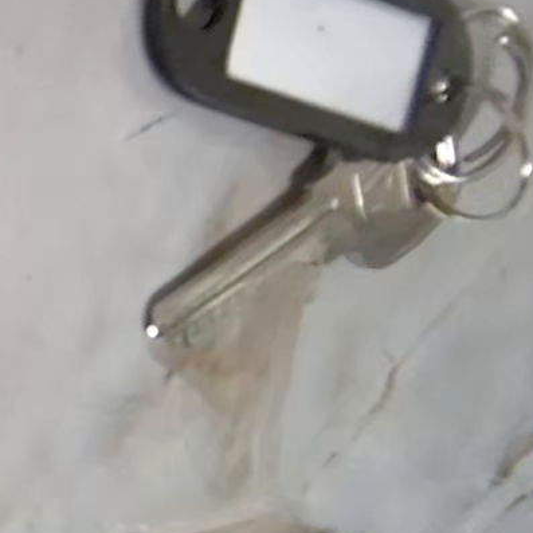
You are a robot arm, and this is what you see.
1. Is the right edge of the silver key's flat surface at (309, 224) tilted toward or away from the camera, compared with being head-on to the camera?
away from the camera
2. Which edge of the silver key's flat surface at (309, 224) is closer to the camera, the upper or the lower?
the upper edge
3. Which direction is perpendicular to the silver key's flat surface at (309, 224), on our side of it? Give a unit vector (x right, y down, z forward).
[0.76, 0.18, -0.62]
